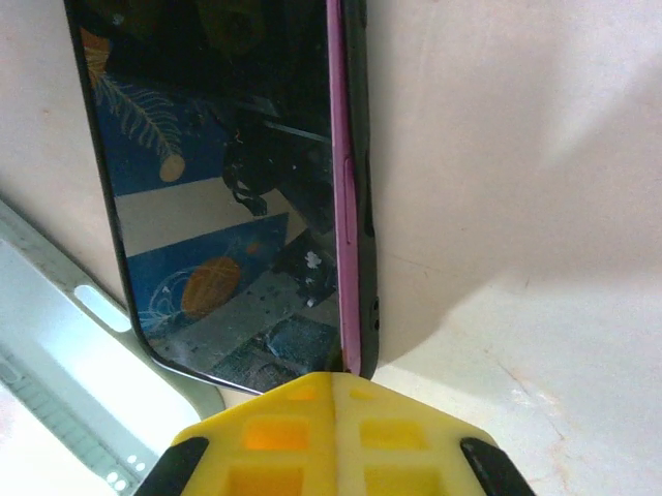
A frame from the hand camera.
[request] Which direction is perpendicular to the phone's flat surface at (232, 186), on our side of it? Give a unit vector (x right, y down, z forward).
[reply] x=-0.37, y=0.28, z=-0.89
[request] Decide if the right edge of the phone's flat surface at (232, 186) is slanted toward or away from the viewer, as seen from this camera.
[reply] Toward the viewer
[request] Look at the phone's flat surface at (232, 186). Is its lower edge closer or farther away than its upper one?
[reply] Farther away
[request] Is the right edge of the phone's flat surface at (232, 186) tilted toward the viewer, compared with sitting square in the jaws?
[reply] Yes
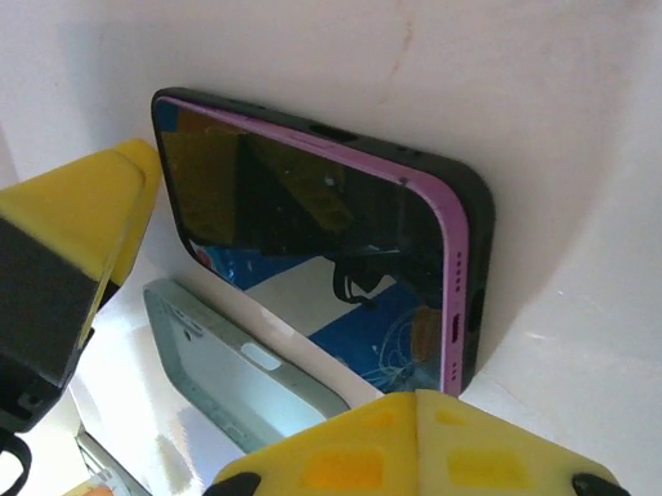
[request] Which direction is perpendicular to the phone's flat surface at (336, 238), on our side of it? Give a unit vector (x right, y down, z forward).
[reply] x=-0.74, y=0.40, z=-0.54
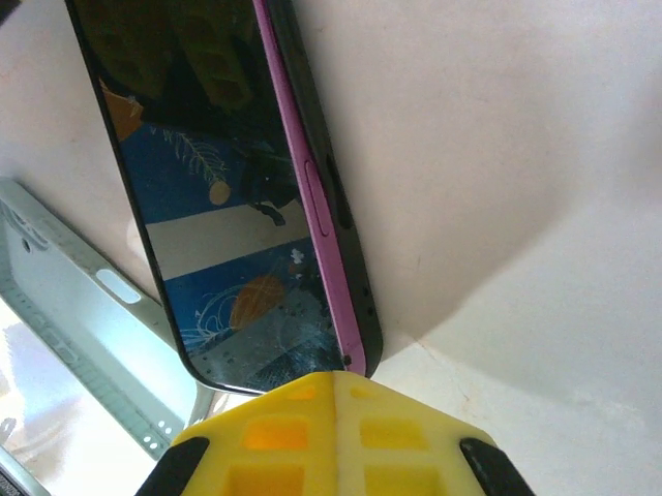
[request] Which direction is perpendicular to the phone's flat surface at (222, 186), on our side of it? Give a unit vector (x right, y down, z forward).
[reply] x=-0.46, y=0.27, z=-0.84
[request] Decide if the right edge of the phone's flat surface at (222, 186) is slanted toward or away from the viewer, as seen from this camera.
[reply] Toward the viewer
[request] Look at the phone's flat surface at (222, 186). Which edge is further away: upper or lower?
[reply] The lower edge
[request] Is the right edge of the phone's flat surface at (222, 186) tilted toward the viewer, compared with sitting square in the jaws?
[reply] Yes
